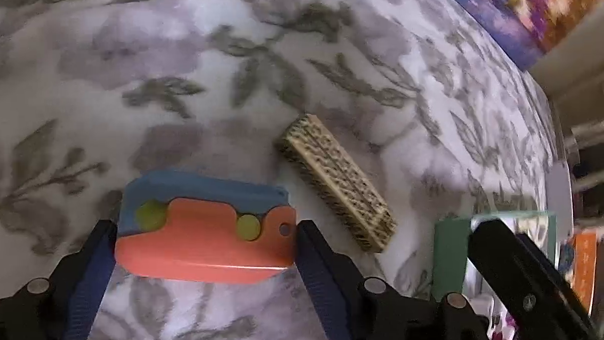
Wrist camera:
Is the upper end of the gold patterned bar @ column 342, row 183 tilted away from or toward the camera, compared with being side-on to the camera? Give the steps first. Ends: upper column 290, row 126; lower column 390, row 242
Axis, lower to upper (right, down, forward): (-0.67, -0.71, -0.21)
Result: toward
